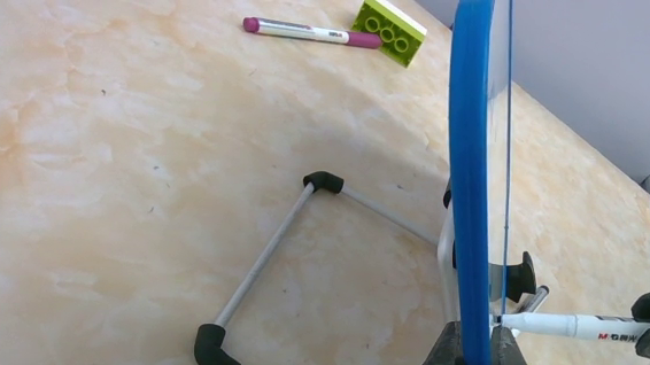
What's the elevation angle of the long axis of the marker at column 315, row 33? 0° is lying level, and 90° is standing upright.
0°
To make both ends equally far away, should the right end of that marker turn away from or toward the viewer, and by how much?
turn it 41° toward the viewer
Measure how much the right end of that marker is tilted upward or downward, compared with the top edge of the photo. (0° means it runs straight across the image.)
8° downward
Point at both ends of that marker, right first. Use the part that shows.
column 381, row 42 and column 244, row 23
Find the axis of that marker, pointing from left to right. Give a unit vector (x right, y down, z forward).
x=0.75, y=-0.14, z=0.65
